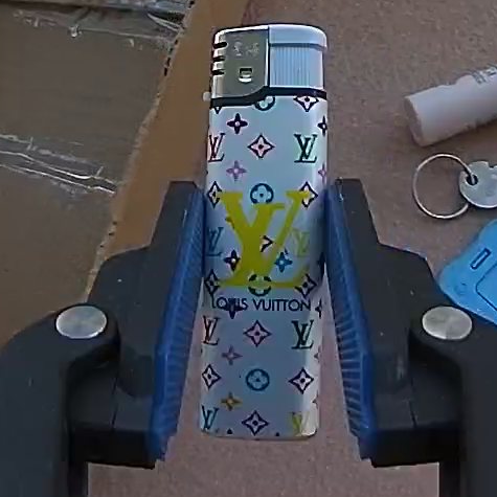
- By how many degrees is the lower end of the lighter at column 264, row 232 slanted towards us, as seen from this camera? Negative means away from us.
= -1
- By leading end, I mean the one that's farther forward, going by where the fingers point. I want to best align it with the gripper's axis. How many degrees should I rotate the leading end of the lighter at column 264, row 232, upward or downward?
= Turn it downward by 58°
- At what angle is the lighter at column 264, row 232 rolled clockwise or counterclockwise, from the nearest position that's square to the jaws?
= Clockwise by 1°
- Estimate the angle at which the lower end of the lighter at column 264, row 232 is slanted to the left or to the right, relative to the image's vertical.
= To the left by 1°
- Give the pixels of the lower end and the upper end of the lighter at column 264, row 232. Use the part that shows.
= column 261, row 439 and column 267, row 24
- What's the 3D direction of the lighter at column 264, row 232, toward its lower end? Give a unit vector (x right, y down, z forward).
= (-0.02, 1.00, 0.03)
